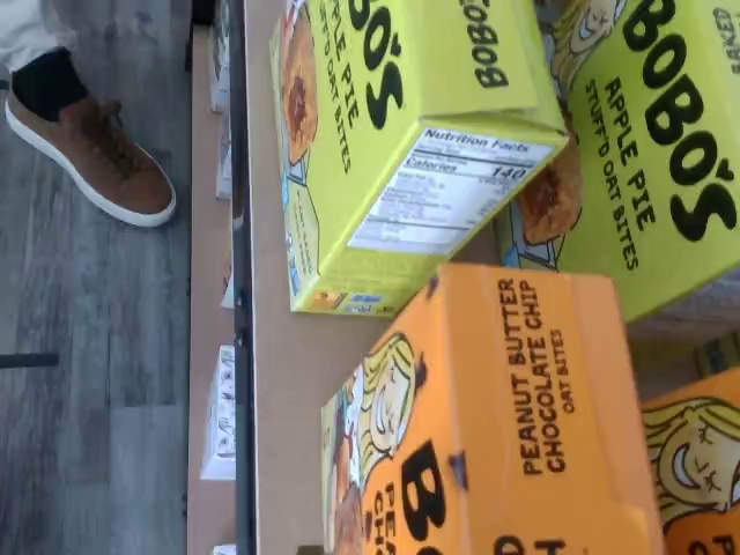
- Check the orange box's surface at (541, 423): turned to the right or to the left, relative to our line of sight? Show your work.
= Normal (right, down, forward): (0.21, -0.45, -0.87)
Result: Right.
